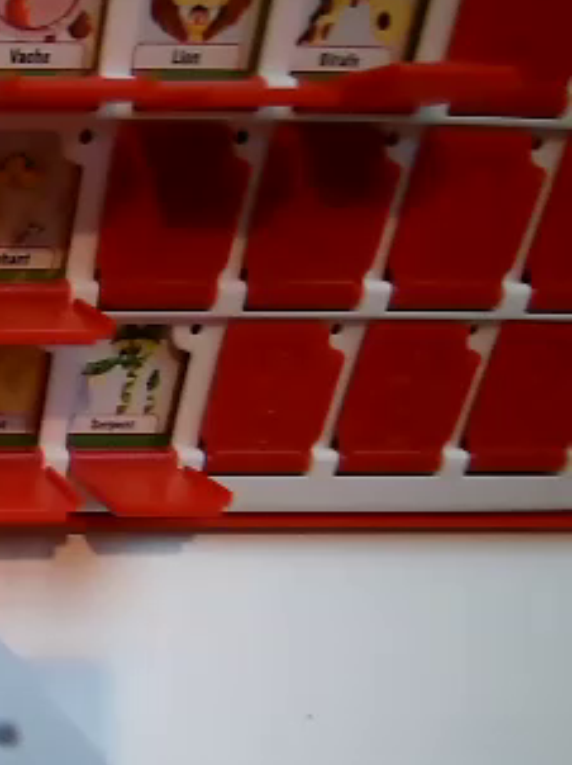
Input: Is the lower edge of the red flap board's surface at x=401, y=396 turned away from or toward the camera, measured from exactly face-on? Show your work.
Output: Normal (right, down, forward): x=0.46, y=0.33, z=-0.83
Result: Away from the camera
